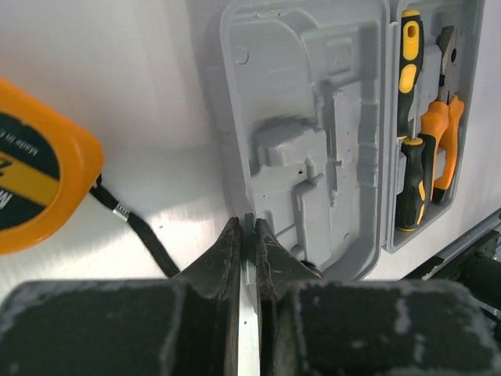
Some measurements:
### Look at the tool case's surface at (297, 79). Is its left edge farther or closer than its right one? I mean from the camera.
closer

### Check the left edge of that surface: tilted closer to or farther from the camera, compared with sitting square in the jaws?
closer to the camera

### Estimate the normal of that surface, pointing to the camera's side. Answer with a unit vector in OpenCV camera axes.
x=0.50, y=0.20, z=-0.84

